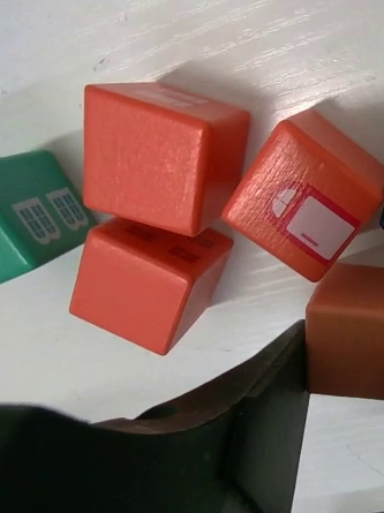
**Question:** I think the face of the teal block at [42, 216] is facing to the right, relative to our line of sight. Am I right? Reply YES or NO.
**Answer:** YES

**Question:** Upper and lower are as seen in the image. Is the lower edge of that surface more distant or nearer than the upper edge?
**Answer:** Nearer.

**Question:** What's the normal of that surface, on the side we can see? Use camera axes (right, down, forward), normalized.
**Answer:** [0.78, -0.31, -0.55]

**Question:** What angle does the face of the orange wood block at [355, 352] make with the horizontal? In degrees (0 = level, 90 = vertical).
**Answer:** 2°.

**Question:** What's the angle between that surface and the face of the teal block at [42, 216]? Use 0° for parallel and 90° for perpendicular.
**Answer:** 88°.

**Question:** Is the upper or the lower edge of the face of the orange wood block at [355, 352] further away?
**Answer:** Lower.

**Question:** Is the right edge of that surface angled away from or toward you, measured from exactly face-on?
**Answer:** Toward.

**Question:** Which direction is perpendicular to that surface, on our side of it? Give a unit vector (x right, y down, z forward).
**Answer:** [-0.45, 0.40, -0.80]

